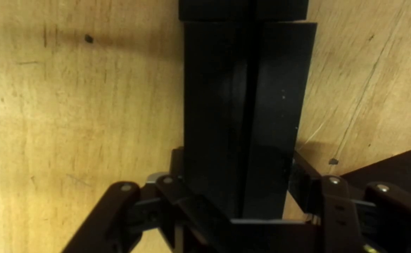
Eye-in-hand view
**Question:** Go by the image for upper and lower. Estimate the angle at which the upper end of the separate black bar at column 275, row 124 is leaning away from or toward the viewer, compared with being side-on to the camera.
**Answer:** toward the viewer by 22°

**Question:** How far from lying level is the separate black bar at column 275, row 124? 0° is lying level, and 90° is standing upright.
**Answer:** 2°

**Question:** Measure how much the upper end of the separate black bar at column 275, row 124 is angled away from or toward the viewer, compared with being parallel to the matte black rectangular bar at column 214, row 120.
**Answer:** 0°

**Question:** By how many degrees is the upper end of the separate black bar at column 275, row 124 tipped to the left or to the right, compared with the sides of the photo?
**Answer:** to the right by 9°

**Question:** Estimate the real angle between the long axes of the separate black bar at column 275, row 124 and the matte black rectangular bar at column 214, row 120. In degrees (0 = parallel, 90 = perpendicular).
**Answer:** 2°

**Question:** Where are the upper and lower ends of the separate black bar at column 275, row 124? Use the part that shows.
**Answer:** column 291, row 22 and column 261, row 222

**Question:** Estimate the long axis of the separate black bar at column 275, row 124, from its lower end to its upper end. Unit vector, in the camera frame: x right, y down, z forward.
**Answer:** [0.04, -0.93, -0.35]

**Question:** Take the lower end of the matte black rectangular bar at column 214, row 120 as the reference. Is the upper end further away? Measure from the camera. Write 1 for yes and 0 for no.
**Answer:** 0

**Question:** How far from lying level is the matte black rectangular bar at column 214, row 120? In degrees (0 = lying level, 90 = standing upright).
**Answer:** 1°

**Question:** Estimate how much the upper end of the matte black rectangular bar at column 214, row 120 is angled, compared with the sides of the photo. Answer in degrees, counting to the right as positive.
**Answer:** 1

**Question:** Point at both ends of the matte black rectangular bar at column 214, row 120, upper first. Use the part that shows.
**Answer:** column 215, row 21 and column 212, row 216

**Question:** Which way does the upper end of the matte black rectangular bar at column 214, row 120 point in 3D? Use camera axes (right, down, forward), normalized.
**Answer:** [0.00, -0.94, -0.34]

